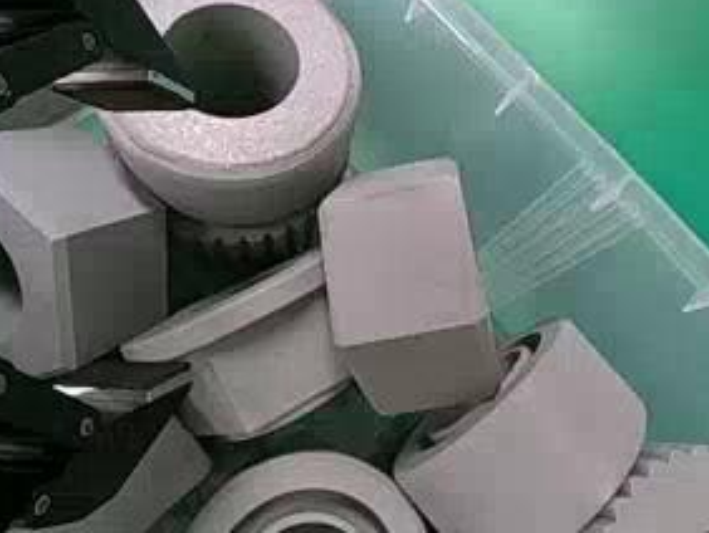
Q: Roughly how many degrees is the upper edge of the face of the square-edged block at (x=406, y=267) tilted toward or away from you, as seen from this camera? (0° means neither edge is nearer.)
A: Away from me by 13 degrees.
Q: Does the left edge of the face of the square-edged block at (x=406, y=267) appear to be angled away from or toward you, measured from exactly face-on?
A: Away from me.
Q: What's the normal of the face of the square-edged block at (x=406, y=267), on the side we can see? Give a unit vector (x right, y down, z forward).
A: [-0.24, -0.22, -0.94]
